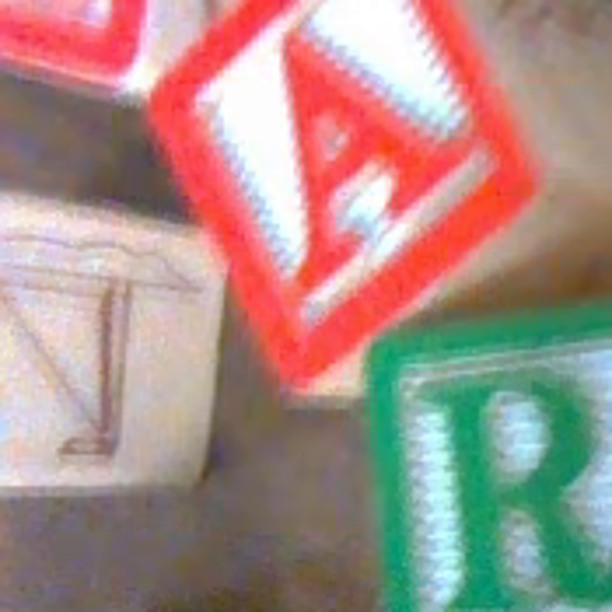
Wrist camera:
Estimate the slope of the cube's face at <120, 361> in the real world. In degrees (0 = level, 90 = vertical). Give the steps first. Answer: Normal (right, down, forward): (0.62, 0.11, -0.78)
Up: (-0.77, -0.08, -0.63)
Result: 90 degrees.
